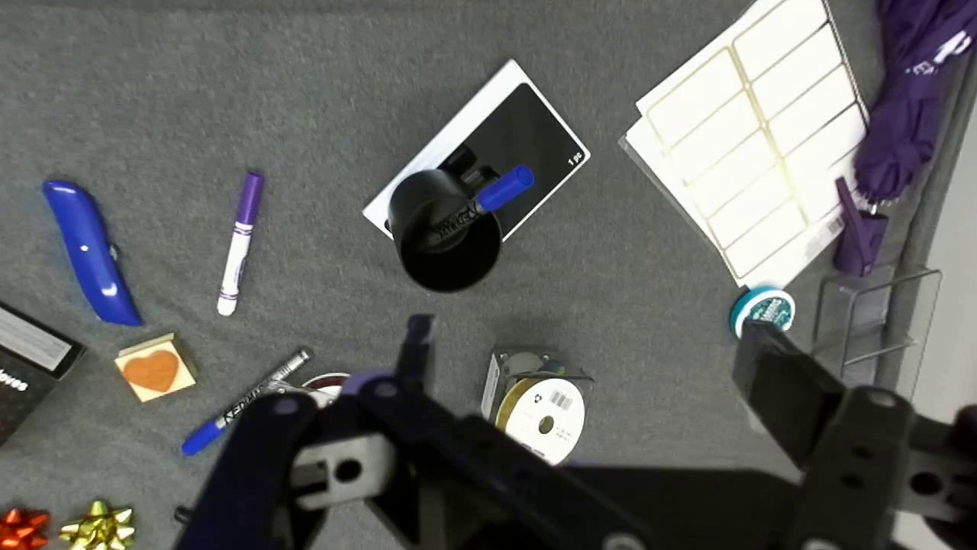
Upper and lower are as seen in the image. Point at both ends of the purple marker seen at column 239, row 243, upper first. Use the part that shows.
column 255, row 172 and column 223, row 315
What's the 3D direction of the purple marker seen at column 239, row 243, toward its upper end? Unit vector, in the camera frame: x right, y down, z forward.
[0.34, -0.88, -0.32]
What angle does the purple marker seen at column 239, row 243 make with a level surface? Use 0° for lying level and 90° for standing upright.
1 deg
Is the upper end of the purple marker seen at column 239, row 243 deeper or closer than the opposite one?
Closer
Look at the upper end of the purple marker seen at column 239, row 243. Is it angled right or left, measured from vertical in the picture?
Right
